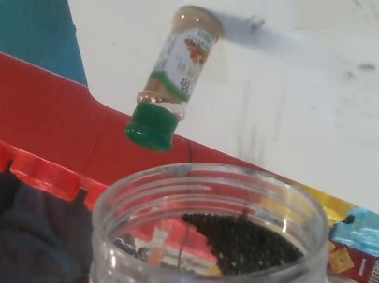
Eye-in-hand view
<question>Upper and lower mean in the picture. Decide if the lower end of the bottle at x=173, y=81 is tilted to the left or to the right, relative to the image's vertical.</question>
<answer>left</answer>
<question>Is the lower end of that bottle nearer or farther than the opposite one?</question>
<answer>nearer</answer>
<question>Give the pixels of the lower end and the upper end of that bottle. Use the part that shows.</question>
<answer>x=144, y=146 and x=204, y=9</answer>
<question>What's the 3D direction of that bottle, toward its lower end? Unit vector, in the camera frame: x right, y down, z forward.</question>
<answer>[-0.37, 0.89, -0.26]</answer>
